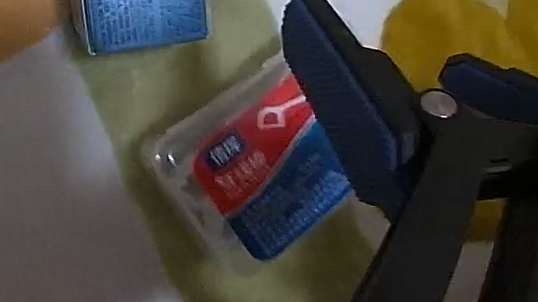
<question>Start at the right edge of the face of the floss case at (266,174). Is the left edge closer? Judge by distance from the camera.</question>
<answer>Yes</answer>
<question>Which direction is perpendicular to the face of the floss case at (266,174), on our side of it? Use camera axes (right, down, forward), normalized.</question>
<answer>[0.46, 0.01, -0.89]</answer>
